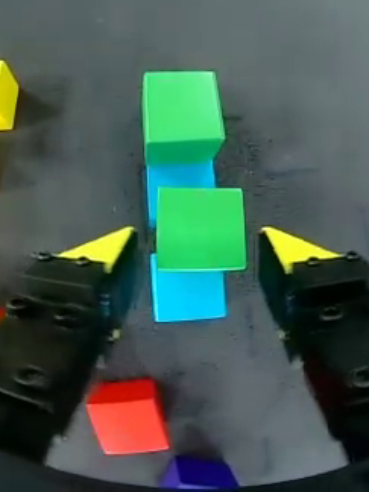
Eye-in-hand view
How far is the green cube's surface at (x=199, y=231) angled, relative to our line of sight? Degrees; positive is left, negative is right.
-7
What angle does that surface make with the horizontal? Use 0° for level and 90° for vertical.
2°
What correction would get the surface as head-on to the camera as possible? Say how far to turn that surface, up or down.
turn it 5° down
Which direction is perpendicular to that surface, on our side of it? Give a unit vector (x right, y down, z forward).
[0.07, -0.04, -1.00]
